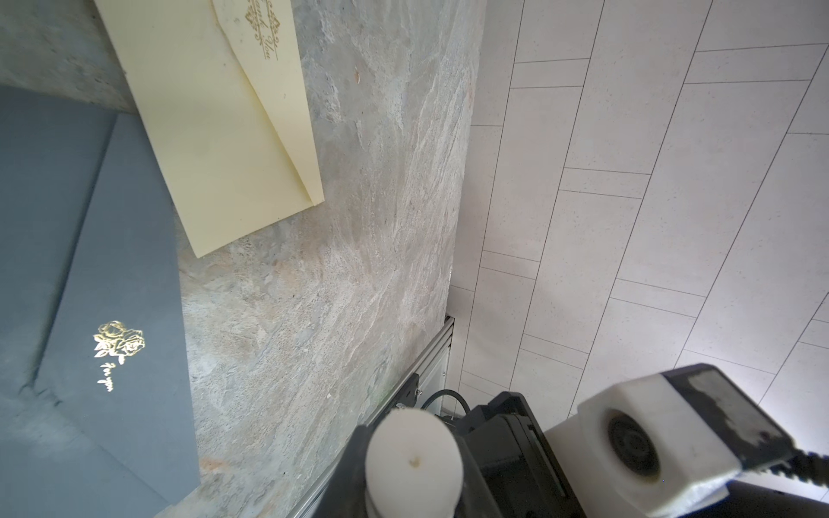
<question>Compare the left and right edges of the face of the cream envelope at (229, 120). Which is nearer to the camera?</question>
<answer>left</answer>
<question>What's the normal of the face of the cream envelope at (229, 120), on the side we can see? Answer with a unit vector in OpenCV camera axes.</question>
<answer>(0.89, 0.22, -0.40)</answer>
